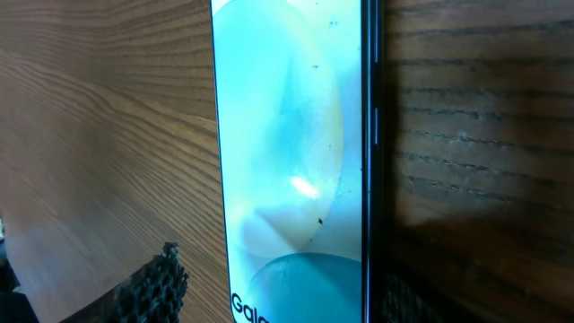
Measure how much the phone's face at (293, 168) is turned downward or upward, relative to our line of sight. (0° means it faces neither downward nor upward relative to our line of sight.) 13 degrees downward
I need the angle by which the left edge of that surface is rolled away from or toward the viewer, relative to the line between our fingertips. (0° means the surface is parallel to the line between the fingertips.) 38 degrees away from the viewer
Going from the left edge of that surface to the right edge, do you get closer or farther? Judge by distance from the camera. closer
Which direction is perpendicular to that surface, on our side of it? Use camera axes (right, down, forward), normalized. (-0.61, 0.16, -0.78)
